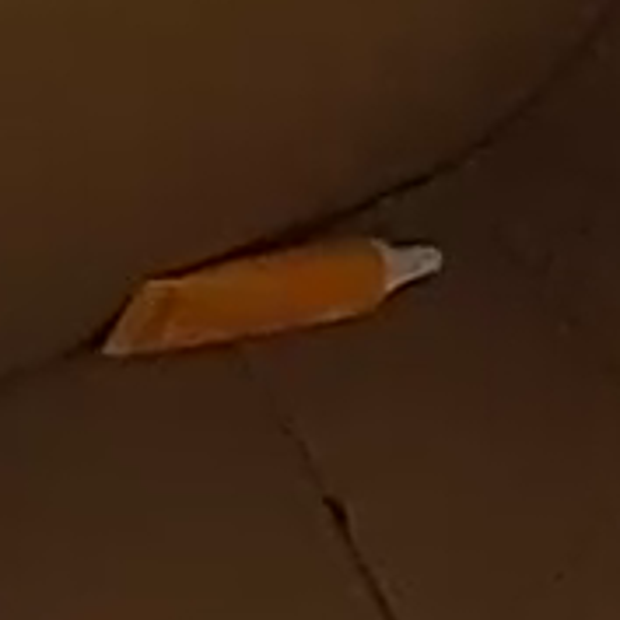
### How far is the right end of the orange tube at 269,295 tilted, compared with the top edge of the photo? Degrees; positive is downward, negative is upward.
-13

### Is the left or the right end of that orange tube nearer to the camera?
Left.

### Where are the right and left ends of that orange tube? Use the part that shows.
441,254 and 96,334

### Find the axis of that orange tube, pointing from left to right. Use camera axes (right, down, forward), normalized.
(0.82, -0.19, 0.54)

